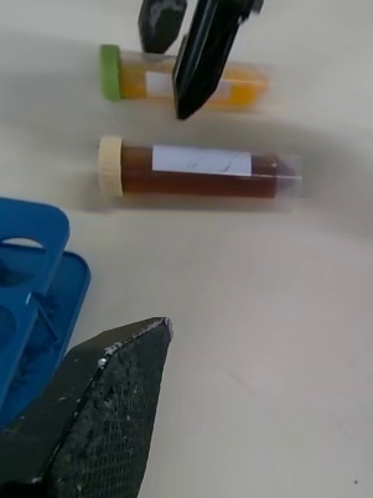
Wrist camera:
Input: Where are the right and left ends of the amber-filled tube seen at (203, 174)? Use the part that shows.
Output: (301, 177) and (99, 171)
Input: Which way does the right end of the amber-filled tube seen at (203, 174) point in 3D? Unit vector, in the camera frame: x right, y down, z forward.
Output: [1.00, -0.01, -0.01]
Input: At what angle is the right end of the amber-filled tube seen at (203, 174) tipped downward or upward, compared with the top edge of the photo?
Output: Downward by 2°.
